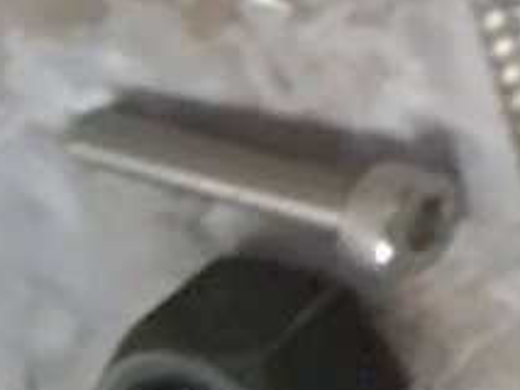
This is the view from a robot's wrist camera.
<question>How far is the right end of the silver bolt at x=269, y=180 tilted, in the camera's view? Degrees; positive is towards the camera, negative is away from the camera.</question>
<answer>42</answer>
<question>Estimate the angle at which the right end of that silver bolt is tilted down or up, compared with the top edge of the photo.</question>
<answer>Down by 16°</answer>
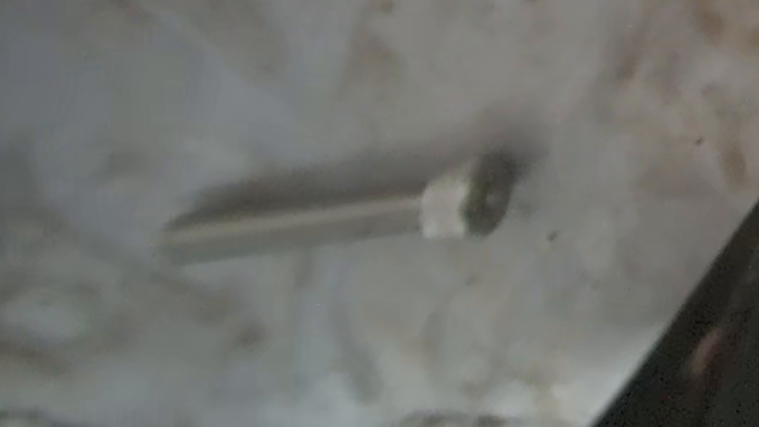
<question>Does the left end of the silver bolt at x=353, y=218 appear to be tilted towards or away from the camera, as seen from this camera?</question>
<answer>Away from the camera</answer>
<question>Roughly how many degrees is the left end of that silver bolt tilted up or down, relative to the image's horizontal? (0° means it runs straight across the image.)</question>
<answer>Down by 8°</answer>
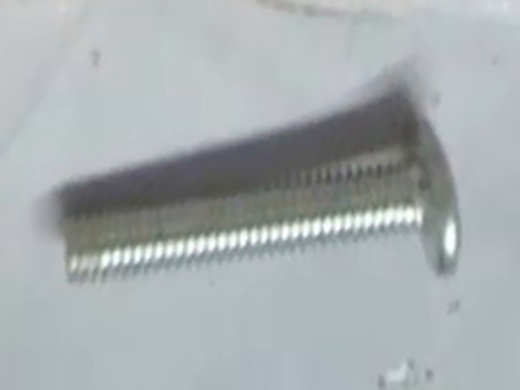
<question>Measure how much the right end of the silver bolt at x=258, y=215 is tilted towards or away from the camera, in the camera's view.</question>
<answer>Away from the camera by 7°</answer>
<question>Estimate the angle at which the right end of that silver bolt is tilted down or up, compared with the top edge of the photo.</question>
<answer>Up by 11°</answer>
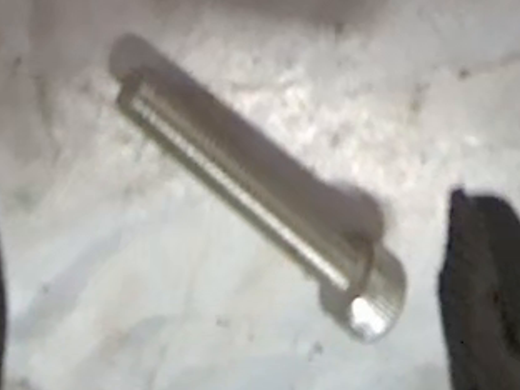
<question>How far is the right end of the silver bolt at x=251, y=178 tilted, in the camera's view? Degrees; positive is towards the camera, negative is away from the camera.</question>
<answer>-31</answer>
